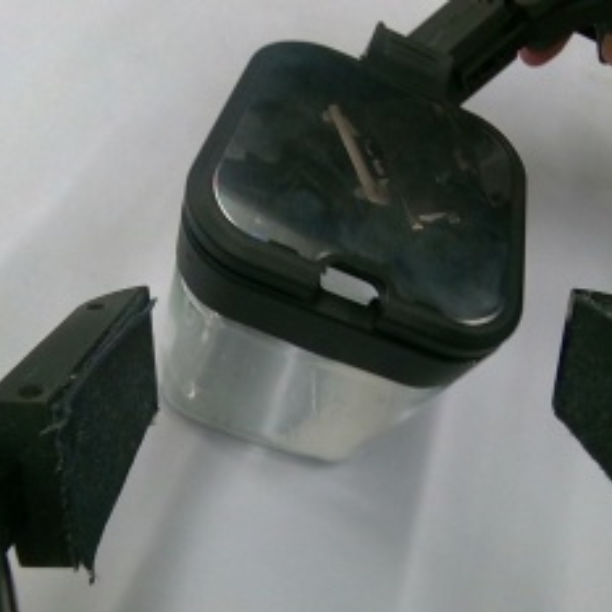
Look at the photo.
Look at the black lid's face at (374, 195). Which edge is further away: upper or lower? upper
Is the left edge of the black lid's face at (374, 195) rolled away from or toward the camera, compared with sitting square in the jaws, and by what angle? 15 degrees toward
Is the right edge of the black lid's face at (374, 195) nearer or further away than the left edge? further away
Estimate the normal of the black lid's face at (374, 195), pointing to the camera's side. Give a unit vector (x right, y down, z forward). [0.27, -0.47, -0.84]
